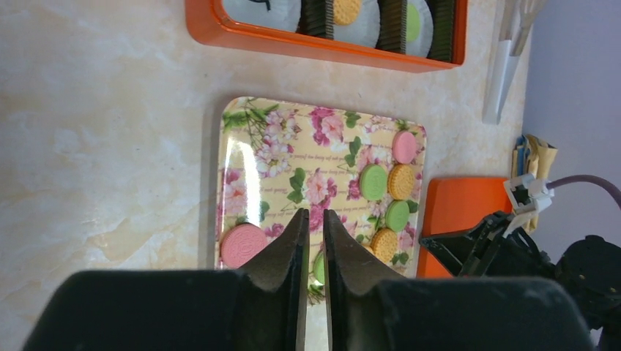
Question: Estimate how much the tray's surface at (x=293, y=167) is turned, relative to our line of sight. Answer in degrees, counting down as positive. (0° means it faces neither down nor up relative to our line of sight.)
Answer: 7

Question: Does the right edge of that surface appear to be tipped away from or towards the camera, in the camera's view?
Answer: away

